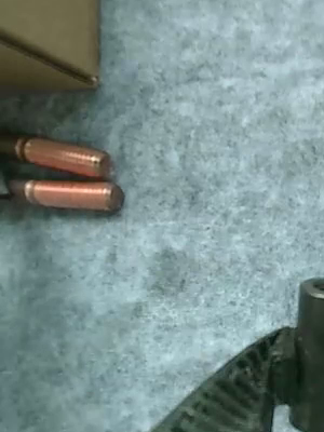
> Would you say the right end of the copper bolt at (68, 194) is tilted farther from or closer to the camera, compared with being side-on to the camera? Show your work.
Ends: right (123, 199); left (7, 189)
Axis, left to right (right, down, forward): [0.86, 0.08, -0.51]
Result: closer
